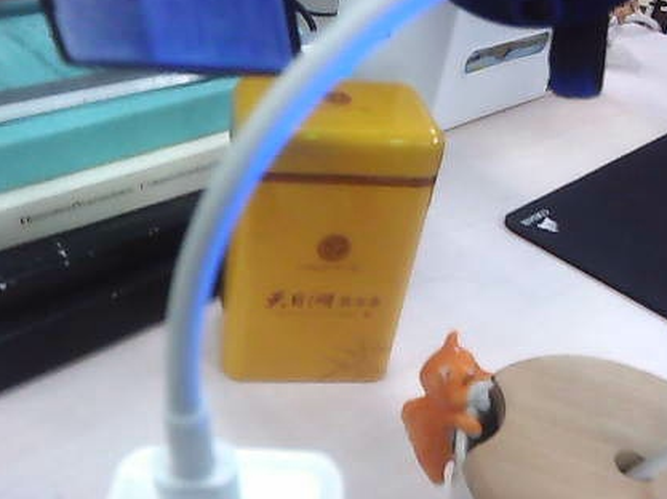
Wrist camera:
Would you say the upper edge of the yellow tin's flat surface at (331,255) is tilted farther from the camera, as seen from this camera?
Nope
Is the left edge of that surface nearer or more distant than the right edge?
Nearer
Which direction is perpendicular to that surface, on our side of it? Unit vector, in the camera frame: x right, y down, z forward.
x=0.14, y=0.59, z=-0.80
